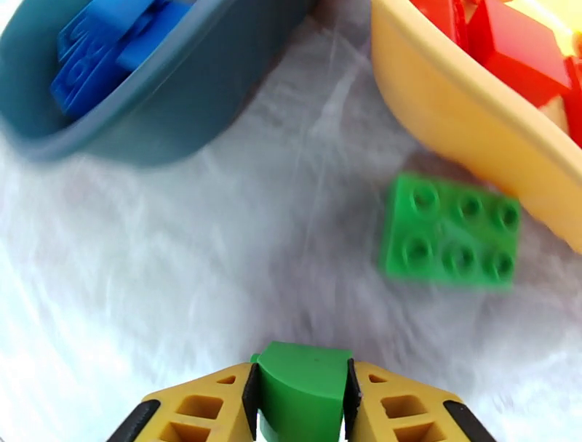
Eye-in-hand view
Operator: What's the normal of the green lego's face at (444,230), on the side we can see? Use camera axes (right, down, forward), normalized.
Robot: (-0.16, -0.07, -0.98)
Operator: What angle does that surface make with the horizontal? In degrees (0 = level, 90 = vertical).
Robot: 2°
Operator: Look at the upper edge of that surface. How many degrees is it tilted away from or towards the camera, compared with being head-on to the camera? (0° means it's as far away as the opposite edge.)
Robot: away by 3°
